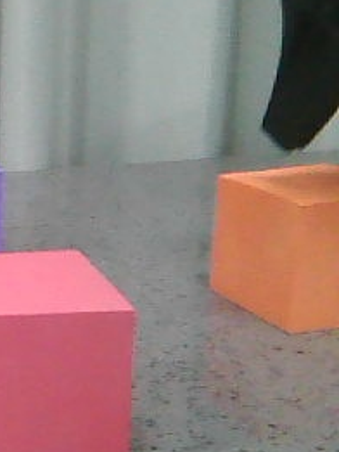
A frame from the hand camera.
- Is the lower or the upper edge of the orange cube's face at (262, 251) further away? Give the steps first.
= Normal (right, down, forward): (-0.85, 0.12, -0.51)
Result: Lower
